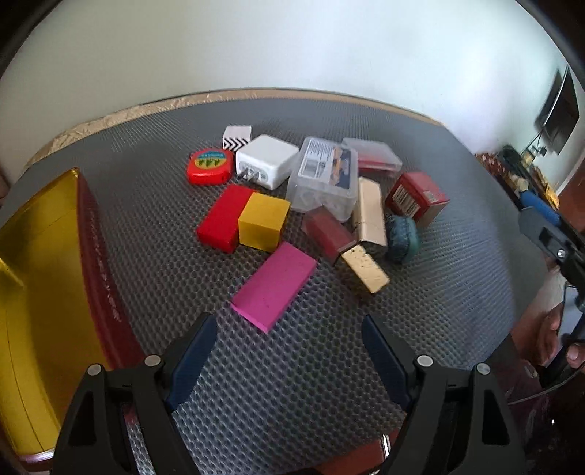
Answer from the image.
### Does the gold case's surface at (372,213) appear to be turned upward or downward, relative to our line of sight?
Upward

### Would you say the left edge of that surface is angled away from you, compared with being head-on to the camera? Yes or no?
No

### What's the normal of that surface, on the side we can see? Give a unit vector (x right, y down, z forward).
(0.19, -0.51, -0.84)

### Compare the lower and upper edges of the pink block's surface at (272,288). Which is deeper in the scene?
The upper edge

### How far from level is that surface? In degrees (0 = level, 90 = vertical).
1°

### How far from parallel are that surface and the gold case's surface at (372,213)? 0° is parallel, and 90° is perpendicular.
4°

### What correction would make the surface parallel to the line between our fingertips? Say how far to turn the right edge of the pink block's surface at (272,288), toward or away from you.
Turn it 6° toward me

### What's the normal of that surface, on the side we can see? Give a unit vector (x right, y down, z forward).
(0.13, -0.55, -0.82)

